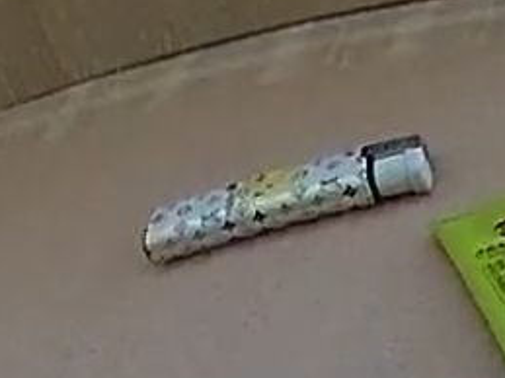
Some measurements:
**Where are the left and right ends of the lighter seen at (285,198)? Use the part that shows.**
(141,245) and (431,160)

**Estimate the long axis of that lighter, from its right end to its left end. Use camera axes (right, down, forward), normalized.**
x=-0.90, y=0.31, z=0.30

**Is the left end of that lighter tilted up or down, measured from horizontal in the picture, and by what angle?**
16° down

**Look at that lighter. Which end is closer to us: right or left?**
The right end

